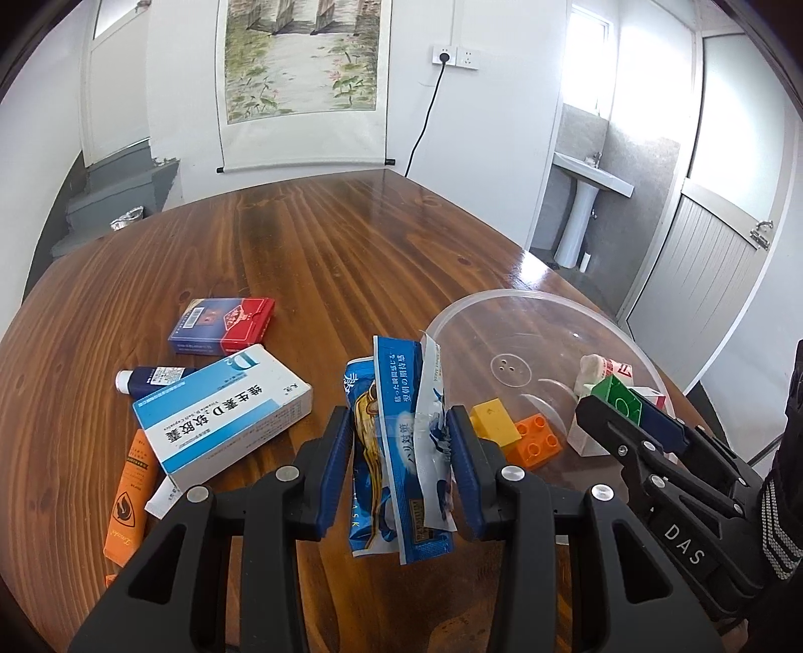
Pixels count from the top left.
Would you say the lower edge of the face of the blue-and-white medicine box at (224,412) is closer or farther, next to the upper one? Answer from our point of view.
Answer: Closer
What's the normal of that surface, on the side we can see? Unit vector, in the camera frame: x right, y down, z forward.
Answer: (0.21, -0.84, -0.50)
